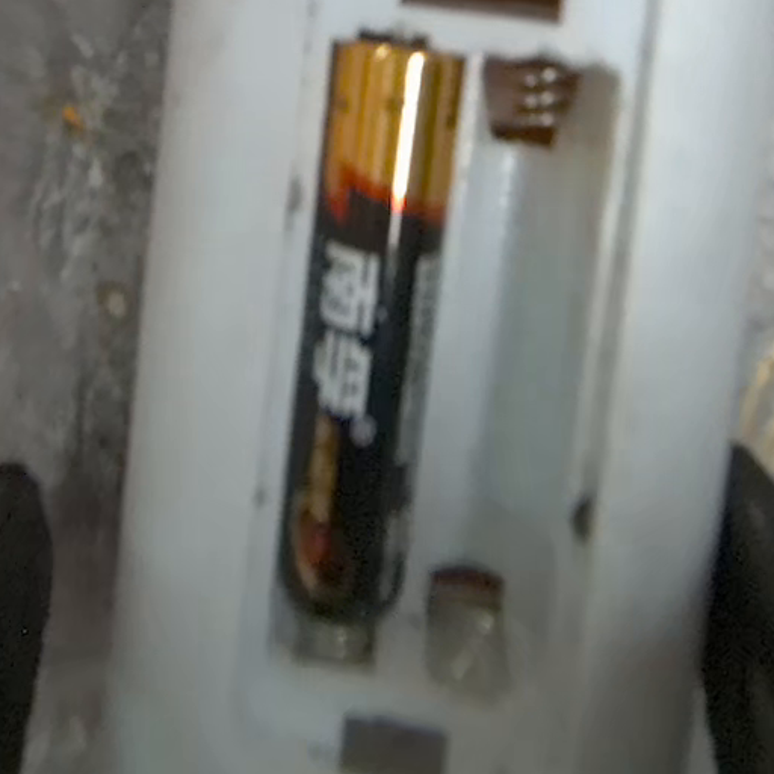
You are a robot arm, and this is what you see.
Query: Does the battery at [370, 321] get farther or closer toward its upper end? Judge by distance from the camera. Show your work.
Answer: Ends: upper [402, 37]; lower [331, 662]
Axis, lower to upper (right, down, forward): (0.12, -0.90, -0.41)
Result: Closer.
